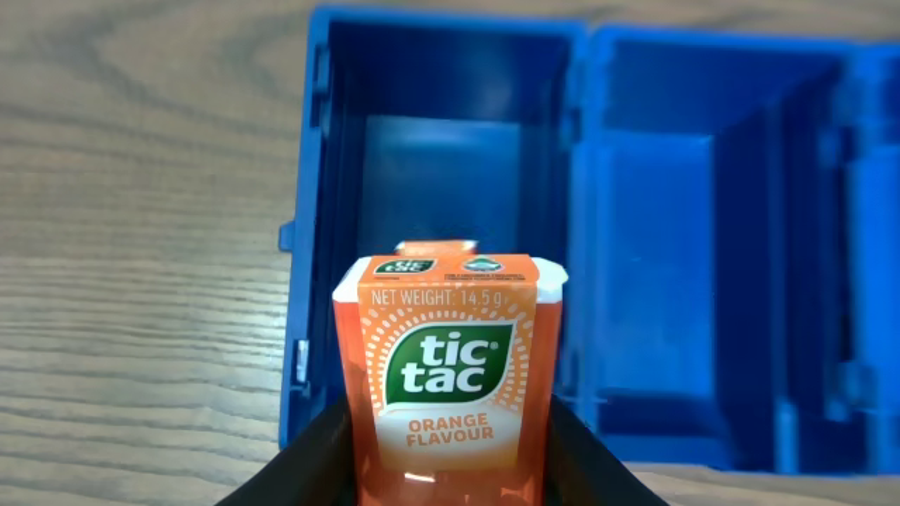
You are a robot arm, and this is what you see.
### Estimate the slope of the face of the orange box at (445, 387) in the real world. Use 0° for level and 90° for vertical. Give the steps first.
Normal (right, down, forward): (0.01, 0.25, -0.97)
Up: (0.03, -0.11, -0.99)
Result: 21°

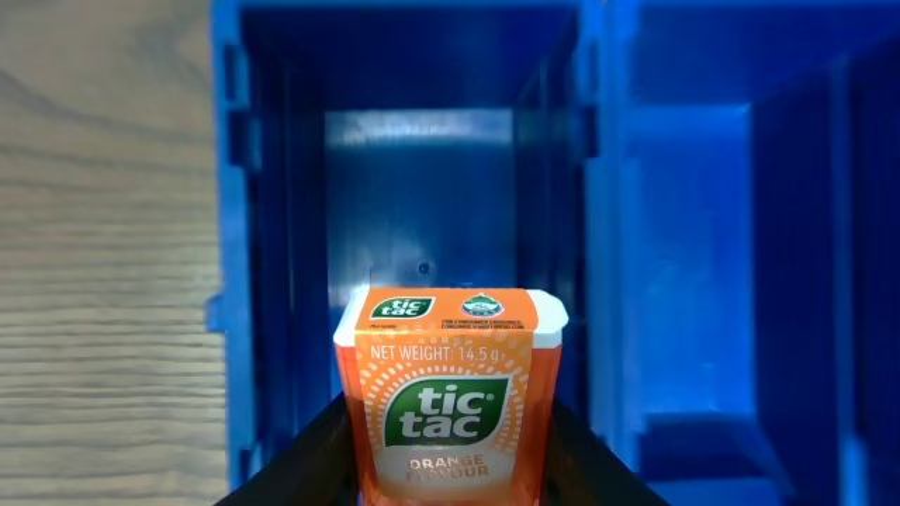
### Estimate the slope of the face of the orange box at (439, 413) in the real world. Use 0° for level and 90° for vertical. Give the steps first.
Normal (right, down, forward): (0.00, 0.35, -0.94)
Up: (0.02, 0.00, -1.00)
Result: 21°

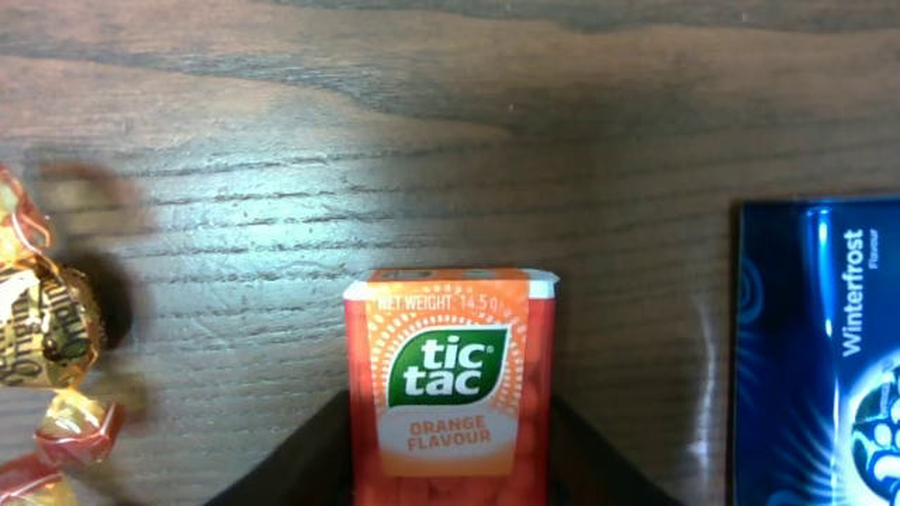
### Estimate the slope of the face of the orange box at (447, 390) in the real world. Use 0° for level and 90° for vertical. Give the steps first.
Normal (right, down, forward): (0.04, 0.08, -1.00)
Up: (0.07, 0.10, -0.99)
Result: 2°

